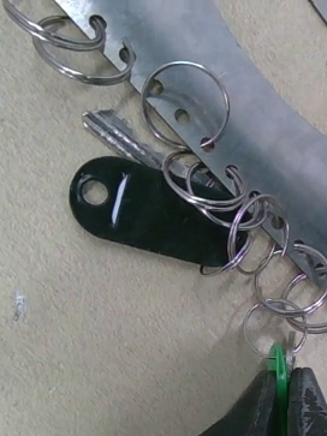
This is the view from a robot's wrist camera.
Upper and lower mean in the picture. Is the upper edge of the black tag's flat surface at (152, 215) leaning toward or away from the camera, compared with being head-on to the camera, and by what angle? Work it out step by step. Normal (right, down, forward): (0.24, -0.13, -0.96)
Result: 8 degrees away
